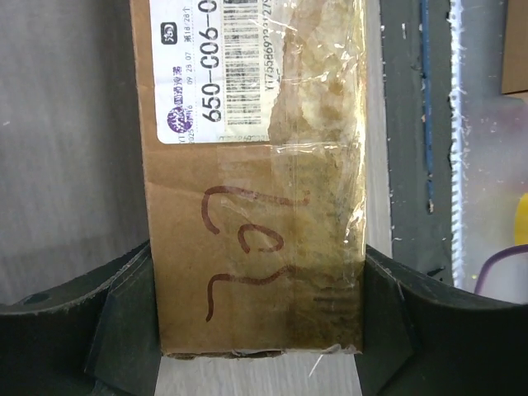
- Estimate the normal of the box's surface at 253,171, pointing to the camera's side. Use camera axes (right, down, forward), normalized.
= (0.02, 0.09, -1.00)
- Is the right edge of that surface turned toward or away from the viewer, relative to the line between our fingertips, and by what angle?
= 0 degrees
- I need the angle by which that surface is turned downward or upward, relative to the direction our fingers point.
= 45 degrees up
